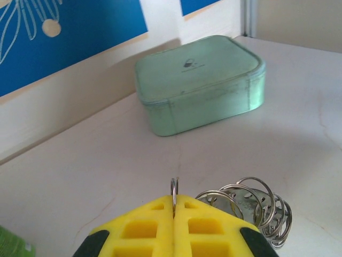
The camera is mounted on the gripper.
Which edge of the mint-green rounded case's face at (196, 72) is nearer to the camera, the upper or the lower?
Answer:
the lower edge
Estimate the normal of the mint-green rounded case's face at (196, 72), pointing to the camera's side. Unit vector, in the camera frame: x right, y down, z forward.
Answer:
(-0.21, -0.72, -0.66)
